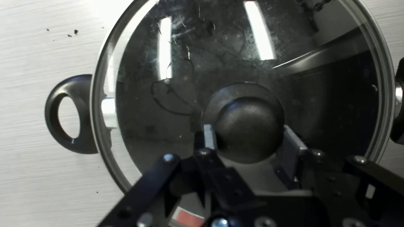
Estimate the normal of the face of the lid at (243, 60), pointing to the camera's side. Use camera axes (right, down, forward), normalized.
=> [-0.04, 0.19, -0.98]
